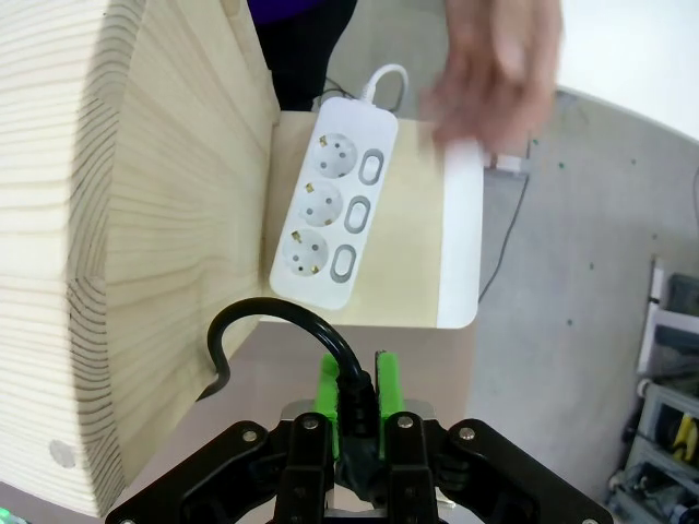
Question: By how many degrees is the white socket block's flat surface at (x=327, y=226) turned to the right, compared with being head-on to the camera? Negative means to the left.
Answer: 0

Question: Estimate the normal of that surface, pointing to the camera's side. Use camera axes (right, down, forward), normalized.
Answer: x=0.06, y=0.01, z=-1.00

